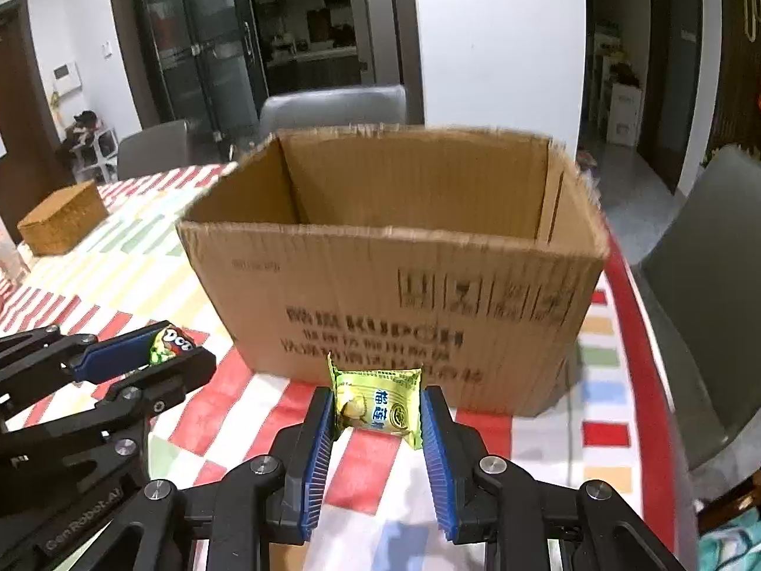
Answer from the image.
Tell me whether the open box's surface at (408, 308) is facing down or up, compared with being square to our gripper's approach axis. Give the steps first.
Normal (right, down, forward): x=-0.25, y=0.68, z=-0.69
Fingers: x=-0.01, y=-0.22, z=0.98
Result: Down.

